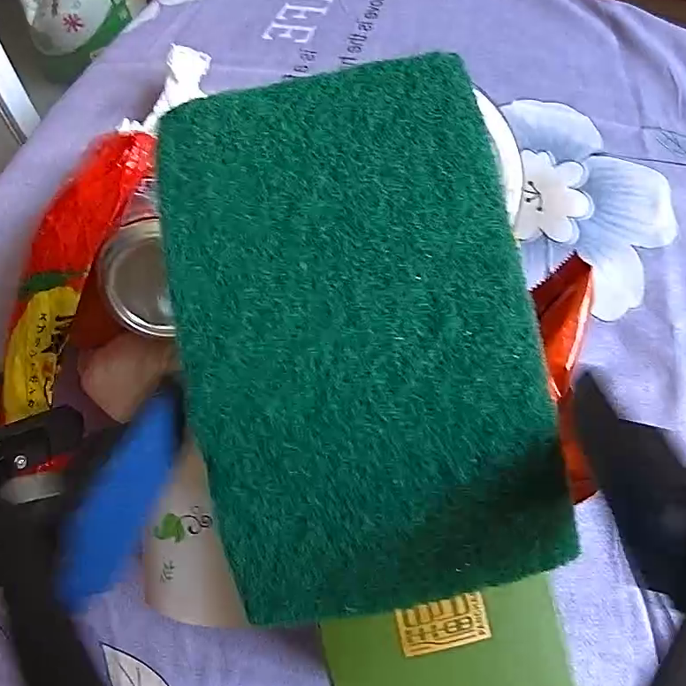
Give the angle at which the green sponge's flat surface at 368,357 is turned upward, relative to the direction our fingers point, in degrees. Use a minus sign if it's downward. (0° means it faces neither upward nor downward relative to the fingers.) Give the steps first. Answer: Normal (right, down, forward): (-0.07, -0.01, -1.00)
Fingers: (0.06, -0.44, 0.89)
Result: 27
